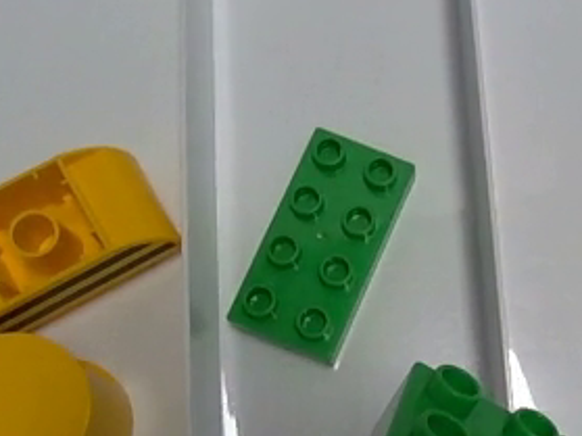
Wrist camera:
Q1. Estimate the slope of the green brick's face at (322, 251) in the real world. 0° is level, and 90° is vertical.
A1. 1 degree

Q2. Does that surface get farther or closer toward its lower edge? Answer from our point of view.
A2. closer

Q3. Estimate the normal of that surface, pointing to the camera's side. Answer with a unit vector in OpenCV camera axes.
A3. (-0.14, -0.36, -0.92)

